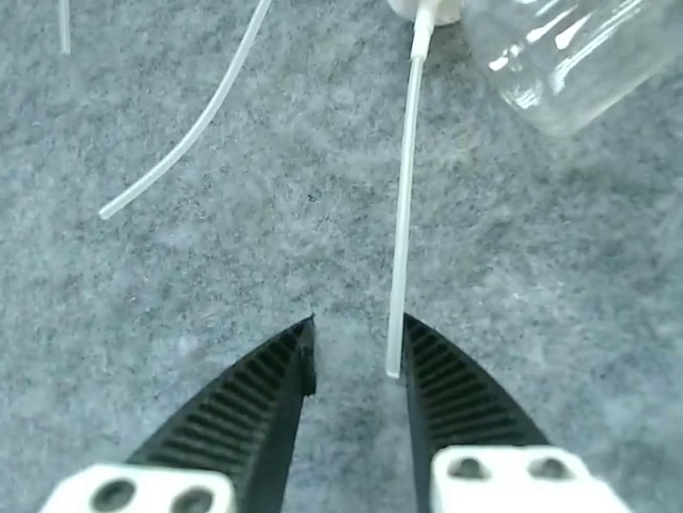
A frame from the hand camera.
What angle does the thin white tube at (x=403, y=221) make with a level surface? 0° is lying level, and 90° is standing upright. 0 degrees.
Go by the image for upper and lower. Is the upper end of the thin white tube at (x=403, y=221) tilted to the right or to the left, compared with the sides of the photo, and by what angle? To the right by 4 degrees.
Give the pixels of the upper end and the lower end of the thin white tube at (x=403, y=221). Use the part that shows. (x=415, y=55) and (x=392, y=377)
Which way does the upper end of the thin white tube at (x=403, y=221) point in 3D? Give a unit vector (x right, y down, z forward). [0.08, -0.99, 0.07]
